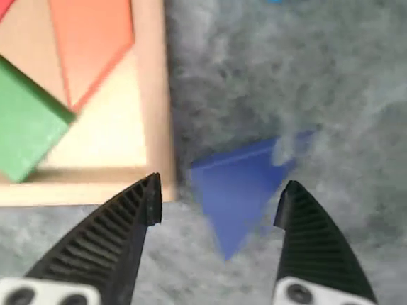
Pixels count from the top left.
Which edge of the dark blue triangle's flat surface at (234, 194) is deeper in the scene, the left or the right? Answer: the right edge
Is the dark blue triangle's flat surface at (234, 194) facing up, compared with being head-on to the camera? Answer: no
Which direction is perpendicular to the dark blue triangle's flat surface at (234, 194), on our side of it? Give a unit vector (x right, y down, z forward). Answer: [0.10, 0.37, -0.92]
